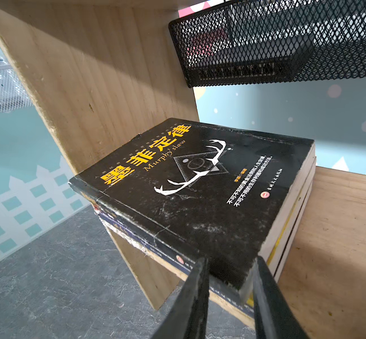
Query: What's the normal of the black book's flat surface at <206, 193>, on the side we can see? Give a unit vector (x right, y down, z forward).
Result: [-0.30, -0.79, -0.54]
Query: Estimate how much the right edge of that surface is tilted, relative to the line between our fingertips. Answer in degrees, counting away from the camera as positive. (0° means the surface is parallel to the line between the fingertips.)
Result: -10
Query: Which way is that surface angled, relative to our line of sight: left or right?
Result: Left.
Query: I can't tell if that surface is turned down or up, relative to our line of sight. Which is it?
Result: Up.
